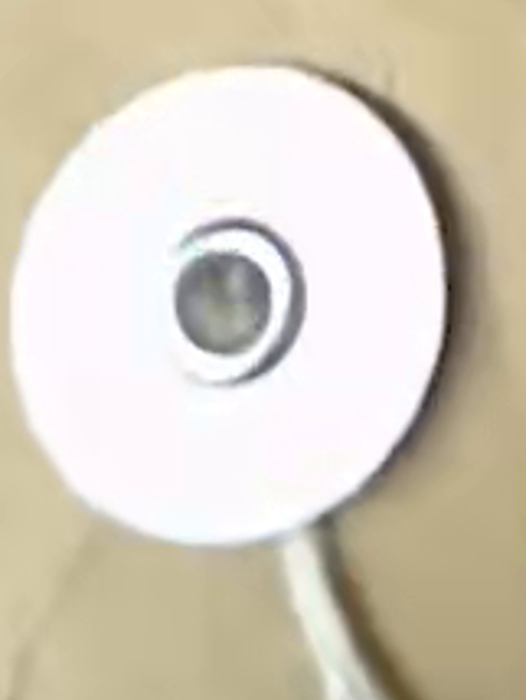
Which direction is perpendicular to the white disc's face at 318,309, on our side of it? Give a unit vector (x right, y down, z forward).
[-0.40, -0.01, -0.92]

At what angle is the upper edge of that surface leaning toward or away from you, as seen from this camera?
Away from me by 2 degrees

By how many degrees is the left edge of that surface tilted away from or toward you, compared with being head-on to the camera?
Away from me by 22 degrees

